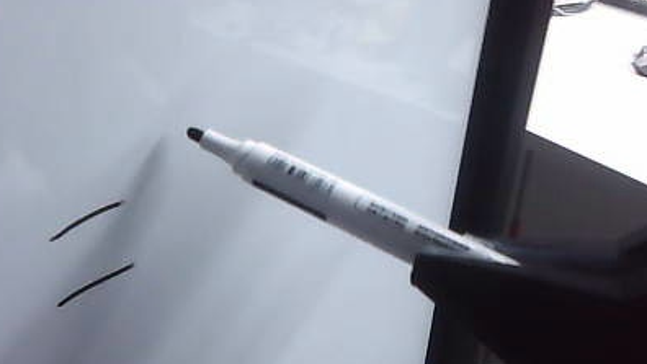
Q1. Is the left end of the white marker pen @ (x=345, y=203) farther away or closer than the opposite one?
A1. Farther away

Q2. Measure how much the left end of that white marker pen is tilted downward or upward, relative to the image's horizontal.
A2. Up by 24°

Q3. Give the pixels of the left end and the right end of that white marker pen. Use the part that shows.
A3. (x=186, y=134) and (x=510, y=275)

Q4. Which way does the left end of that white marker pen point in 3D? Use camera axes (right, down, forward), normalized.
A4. (-0.88, -0.38, 0.30)

